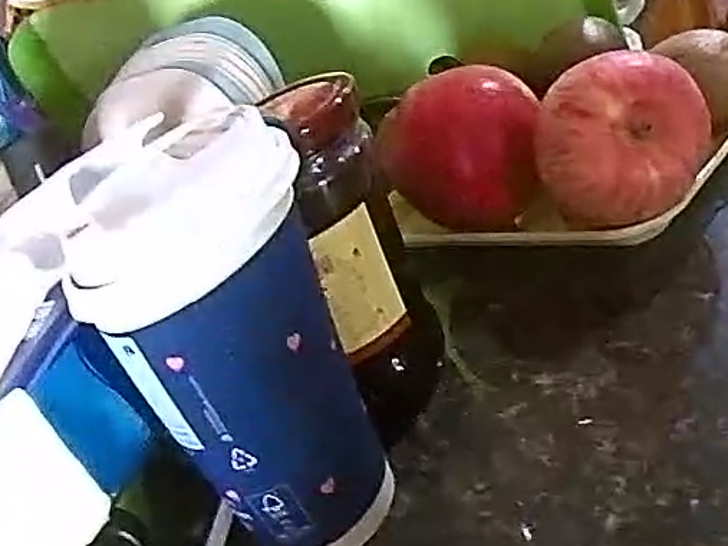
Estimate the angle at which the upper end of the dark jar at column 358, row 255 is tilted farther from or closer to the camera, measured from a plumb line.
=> farther from the camera by 4 degrees
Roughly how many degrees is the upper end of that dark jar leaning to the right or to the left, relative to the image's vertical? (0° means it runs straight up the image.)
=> to the left by 17 degrees
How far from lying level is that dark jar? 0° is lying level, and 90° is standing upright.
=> 84 degrees
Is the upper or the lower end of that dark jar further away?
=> the lower end
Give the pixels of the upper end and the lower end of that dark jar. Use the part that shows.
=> column 310, row 78 and column 419, row 429
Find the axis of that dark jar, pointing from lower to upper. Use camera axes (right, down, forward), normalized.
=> (-0.34, -0.88, -0.34)
